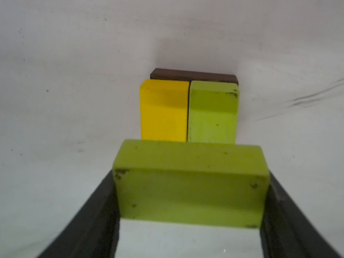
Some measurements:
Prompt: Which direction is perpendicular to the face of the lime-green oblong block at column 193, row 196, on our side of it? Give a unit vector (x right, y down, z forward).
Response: (-0.13, 0.58, -0.80)

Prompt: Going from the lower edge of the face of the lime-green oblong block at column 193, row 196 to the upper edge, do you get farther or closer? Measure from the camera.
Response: Closer.

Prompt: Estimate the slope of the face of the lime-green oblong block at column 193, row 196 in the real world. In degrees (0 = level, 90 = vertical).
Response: 6 deg.

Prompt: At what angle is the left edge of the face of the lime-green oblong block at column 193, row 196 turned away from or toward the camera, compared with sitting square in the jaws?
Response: Away by 4 deg.

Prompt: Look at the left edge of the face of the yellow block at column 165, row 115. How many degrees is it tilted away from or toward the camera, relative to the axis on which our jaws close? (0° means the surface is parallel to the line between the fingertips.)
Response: Away by 8 deg.

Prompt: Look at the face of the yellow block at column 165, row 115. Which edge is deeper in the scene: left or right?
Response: Left.

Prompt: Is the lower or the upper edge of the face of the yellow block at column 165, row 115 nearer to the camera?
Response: Upper.

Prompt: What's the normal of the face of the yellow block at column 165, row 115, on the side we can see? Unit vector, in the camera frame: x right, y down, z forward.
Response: (-0.19, 0.48, -0.86)

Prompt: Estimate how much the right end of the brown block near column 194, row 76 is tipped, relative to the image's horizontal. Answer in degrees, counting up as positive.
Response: -4

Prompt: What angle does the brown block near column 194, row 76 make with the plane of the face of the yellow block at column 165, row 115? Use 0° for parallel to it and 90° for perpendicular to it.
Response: 8 deg.

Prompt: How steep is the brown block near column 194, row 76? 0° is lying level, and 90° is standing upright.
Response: 7 deg.

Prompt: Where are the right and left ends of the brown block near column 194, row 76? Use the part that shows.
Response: column 238, row 79 and column 150, row 73

